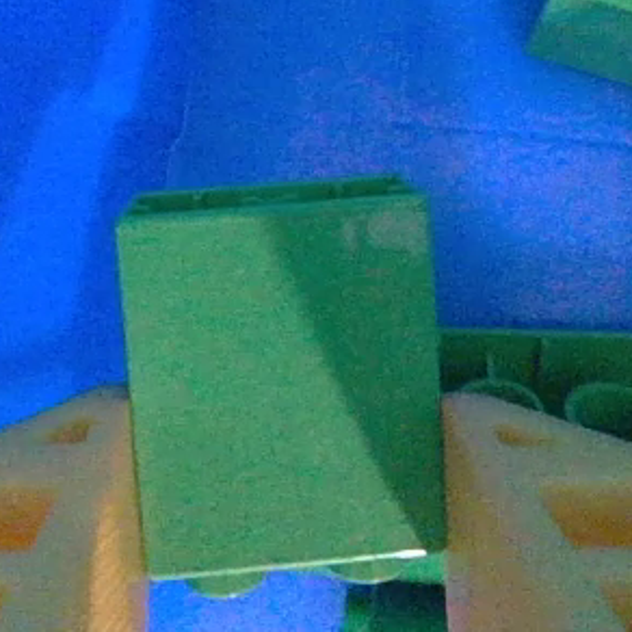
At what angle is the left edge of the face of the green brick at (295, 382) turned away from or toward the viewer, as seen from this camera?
Toward by 4°.
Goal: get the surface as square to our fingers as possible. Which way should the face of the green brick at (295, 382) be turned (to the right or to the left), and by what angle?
Turn it left by 4°.
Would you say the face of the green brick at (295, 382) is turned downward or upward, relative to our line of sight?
Down.
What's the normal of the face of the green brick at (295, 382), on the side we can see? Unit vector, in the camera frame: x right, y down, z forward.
(0.09, 0.25, -0.96)
